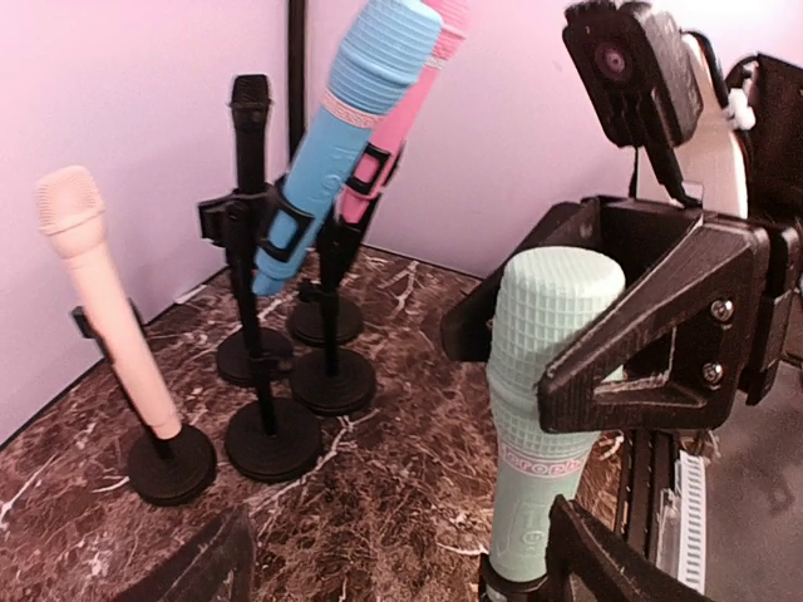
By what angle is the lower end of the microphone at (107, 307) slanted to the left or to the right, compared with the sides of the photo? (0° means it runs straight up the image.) right by 23°
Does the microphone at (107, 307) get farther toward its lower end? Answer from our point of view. yes
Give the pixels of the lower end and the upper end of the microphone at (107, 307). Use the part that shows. (173, 436) and (58, 170)
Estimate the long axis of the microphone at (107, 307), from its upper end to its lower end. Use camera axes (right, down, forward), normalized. (0.04, 0.83, 0.55)
